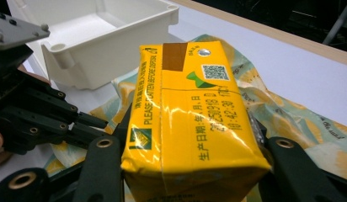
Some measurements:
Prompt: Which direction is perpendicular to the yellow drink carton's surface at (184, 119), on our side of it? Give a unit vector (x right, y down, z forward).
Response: [-0.02, -0.62, -0.78]

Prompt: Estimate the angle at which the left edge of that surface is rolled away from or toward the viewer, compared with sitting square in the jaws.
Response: away from the viewer by 3°

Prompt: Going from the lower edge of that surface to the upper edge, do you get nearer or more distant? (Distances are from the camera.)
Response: more distant

